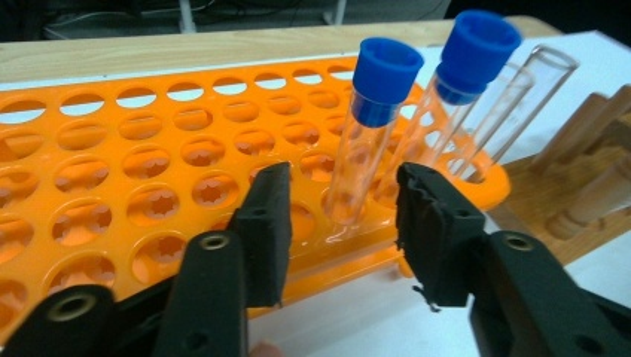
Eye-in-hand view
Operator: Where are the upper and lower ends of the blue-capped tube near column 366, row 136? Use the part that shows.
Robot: column 394, row 40 and column 340, row 224
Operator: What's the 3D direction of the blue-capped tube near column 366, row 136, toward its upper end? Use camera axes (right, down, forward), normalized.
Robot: x=0.11, y=-0.66, z=-0.74
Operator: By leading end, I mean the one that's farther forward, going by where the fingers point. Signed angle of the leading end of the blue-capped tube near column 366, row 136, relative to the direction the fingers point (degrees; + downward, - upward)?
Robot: 59
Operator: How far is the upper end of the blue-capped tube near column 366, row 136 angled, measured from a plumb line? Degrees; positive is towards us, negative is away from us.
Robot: -1
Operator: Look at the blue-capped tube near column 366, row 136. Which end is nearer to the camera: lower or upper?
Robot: Upper.
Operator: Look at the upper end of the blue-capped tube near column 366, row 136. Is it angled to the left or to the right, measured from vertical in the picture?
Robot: Right.
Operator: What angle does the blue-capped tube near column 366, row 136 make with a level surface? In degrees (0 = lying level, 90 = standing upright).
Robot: 88 degrees.
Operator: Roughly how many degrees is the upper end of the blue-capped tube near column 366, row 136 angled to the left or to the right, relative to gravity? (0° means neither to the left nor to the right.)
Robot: 2 degrees left.
